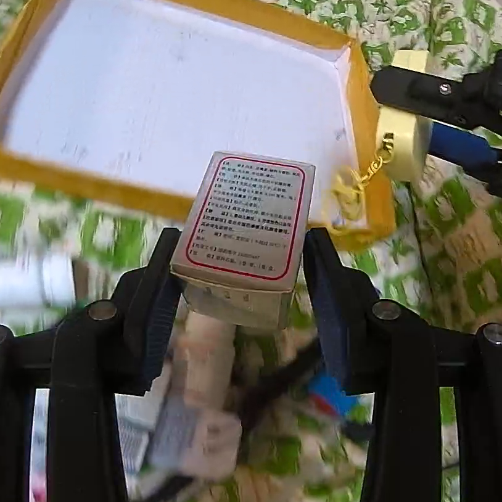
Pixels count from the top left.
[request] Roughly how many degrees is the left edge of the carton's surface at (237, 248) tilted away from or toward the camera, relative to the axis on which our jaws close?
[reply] toward the camera by 2°
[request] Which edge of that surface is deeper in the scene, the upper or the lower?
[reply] the upper edge
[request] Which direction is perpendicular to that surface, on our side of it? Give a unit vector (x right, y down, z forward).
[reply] x=0.06, y=-0.54, z=-0.84
